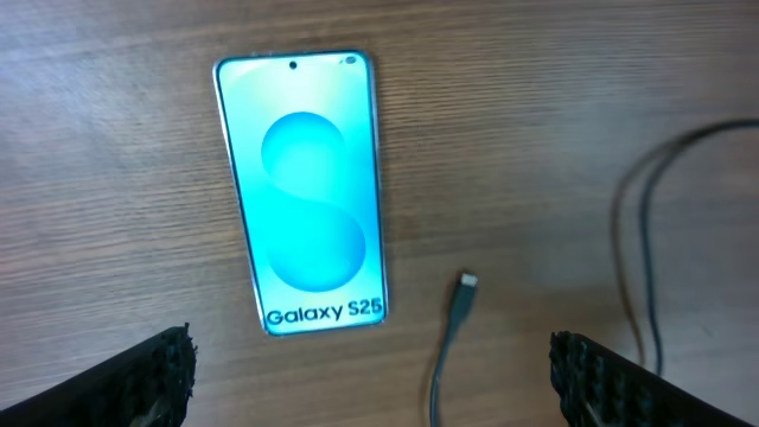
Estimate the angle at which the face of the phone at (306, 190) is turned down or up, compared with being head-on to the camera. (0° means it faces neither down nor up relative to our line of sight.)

15° down

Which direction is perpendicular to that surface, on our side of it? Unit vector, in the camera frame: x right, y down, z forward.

[0.12, 0.32, -0.94]

